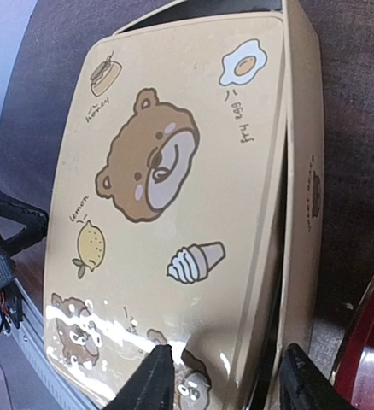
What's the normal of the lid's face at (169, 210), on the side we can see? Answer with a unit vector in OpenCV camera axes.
x=-0.50, y=-0.11, z=-0.86
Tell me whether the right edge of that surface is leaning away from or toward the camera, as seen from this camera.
toward
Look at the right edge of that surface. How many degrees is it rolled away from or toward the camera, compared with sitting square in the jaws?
toward by 23 degrees
